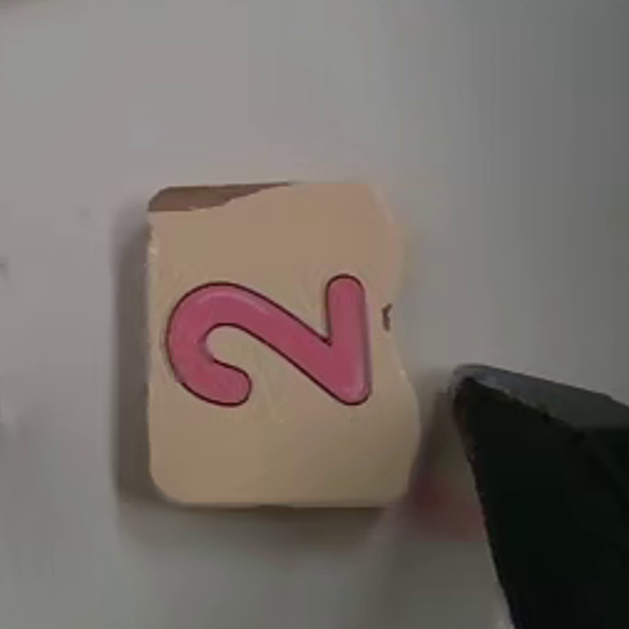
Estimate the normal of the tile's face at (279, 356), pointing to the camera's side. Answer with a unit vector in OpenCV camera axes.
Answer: x=0.14, y=-0.27, z=-0.95
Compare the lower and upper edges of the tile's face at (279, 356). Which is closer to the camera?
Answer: Lower.
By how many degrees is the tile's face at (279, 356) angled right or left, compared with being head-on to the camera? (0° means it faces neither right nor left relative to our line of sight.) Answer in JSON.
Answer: {"direction": "right", "degrees": 6}
